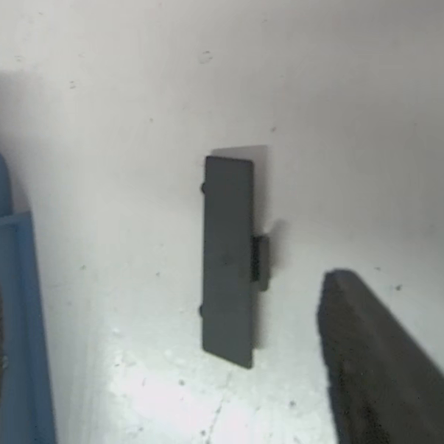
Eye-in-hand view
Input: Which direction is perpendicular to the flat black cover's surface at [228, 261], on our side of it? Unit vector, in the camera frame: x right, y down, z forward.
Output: [-0.34, 0.12, -0.93]
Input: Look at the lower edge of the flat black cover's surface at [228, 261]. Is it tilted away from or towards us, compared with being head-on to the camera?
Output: Away from us.
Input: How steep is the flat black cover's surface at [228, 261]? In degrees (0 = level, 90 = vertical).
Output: 6 degrees.
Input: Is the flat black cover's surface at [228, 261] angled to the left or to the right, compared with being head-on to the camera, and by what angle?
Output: 20 degrees to the left.
